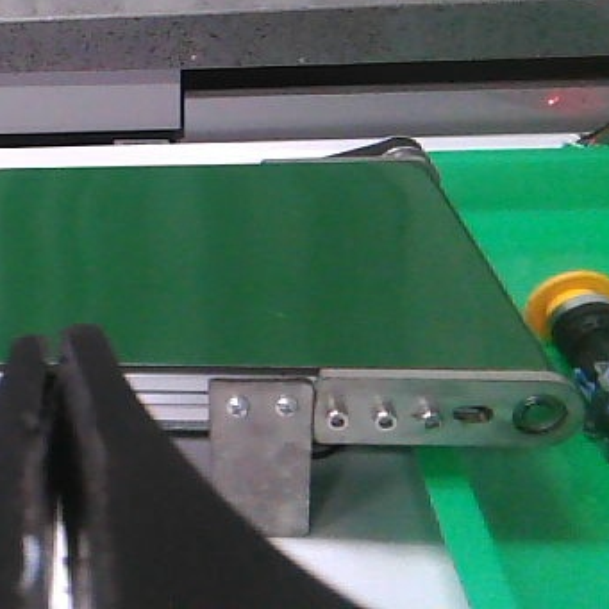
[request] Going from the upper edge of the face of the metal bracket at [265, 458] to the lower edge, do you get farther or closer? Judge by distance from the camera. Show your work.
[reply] Normal (right, down, forward): x=0.14, y=0.57, z=-0.81
Result: farther
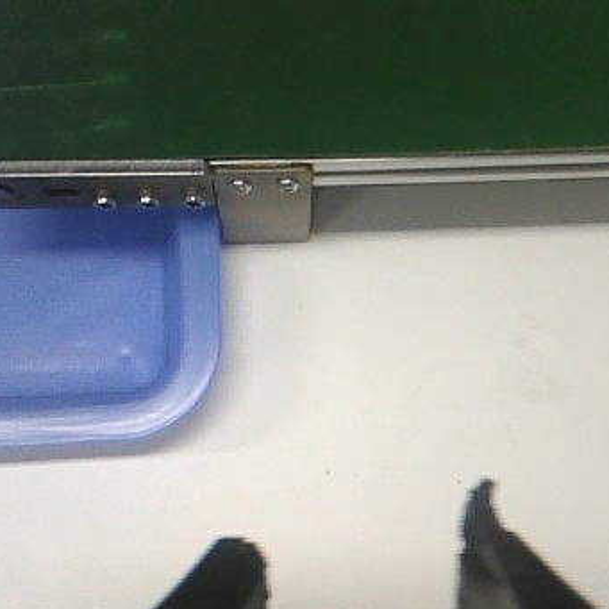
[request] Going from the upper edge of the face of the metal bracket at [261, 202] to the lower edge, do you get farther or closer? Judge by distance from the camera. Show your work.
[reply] Normal (right, down, forward): x=0.08, y=0.96, z=-0.27
Result: farther
